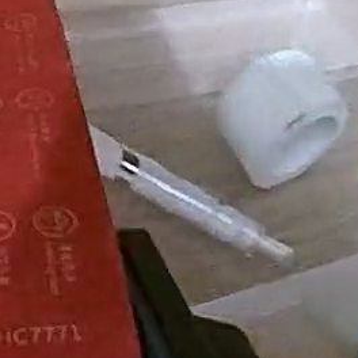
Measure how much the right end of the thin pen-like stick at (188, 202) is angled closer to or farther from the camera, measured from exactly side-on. 7 deg farther.
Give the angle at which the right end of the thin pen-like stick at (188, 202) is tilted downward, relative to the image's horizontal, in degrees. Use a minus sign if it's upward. 30
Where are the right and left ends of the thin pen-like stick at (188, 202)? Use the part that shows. (292, 262) and (83, 141)
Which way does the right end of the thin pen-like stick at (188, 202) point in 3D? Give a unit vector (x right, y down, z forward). (0.86, 0.50, 0.09)
